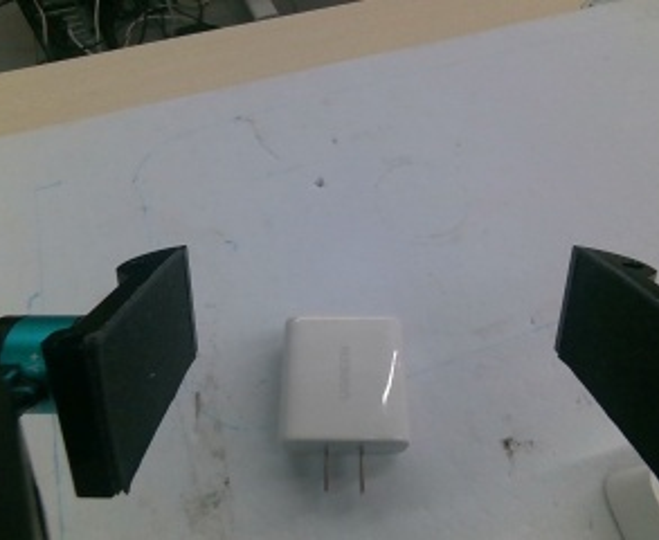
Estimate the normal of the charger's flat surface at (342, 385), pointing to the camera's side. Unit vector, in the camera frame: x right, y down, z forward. (0.02, -0.52, -0.85)
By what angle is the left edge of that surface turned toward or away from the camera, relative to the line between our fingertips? Toward the camera by 2 degrees.
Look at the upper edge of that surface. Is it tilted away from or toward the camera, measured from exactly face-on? Away from the camera.
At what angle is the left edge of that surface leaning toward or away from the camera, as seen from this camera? Toward the camera by 3 degrees.
